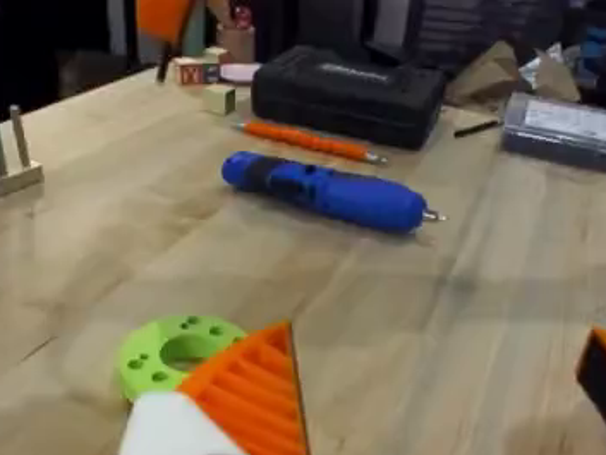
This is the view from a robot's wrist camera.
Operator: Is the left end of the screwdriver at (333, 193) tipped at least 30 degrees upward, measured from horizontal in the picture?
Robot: No
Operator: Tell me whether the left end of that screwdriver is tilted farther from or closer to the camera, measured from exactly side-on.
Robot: Farther from the camera
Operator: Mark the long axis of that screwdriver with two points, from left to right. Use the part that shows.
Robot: (223, 165) and (444, 221)
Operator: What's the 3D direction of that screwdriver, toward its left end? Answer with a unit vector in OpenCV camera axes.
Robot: [-0.91, -0.25, 0.33]
